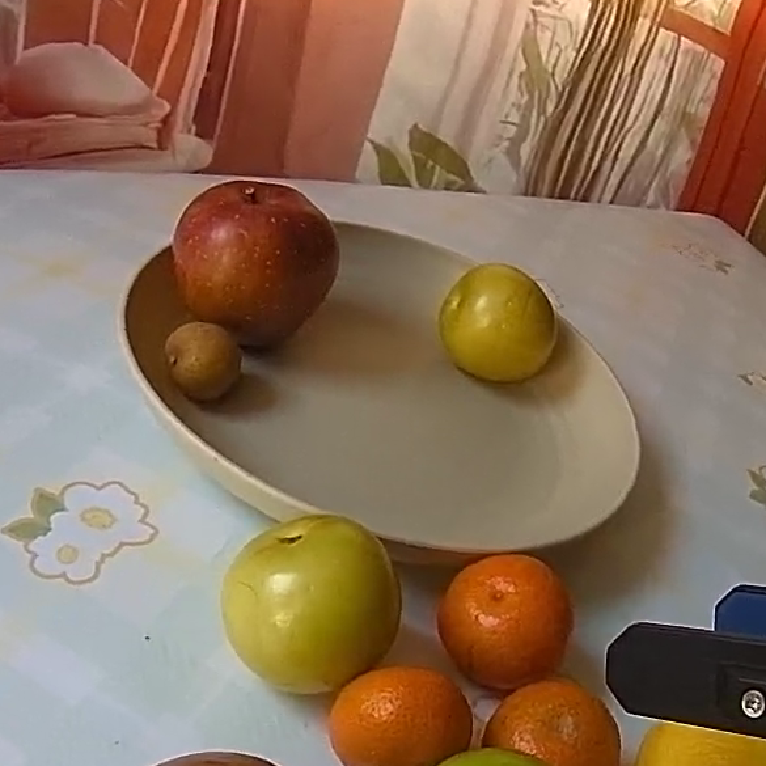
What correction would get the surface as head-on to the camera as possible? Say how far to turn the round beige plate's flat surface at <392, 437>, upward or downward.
turn it 51 degrees down
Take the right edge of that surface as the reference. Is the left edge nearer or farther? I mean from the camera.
nearer
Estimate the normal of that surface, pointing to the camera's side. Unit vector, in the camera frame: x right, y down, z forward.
[0.29, -0.78, -0.56]
